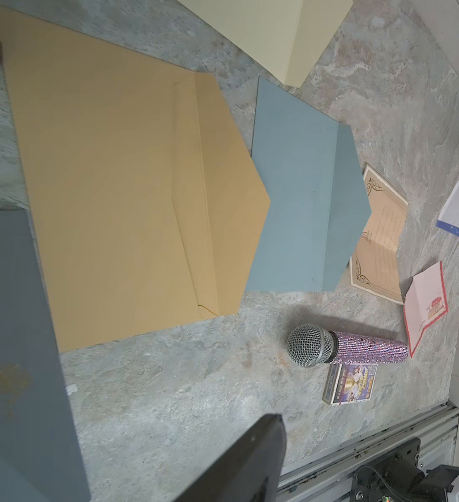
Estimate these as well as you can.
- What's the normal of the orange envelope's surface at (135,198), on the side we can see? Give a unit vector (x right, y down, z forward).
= [0.35, 0.07, -0.93]
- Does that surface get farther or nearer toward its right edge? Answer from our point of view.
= farther
